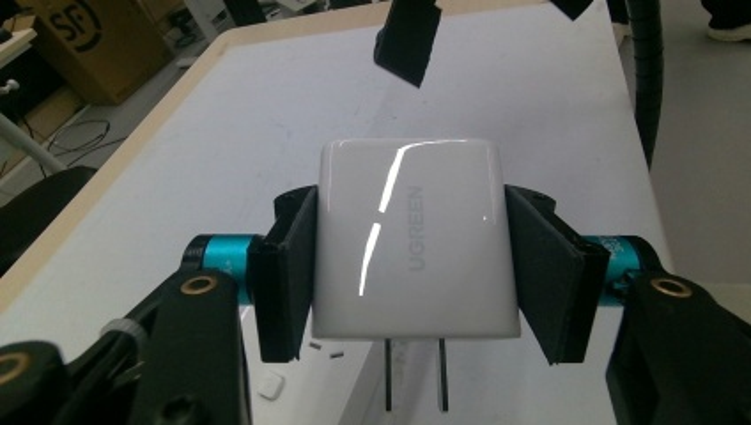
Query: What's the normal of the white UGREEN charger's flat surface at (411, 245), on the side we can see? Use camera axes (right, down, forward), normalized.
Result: x=-0.04, y=-0.32, z=-0.95
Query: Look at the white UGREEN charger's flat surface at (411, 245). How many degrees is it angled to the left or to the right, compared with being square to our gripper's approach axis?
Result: to the left by 3°
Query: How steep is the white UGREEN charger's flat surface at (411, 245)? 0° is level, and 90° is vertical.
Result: 26°
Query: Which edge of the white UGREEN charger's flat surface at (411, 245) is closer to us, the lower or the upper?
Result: the lower edge
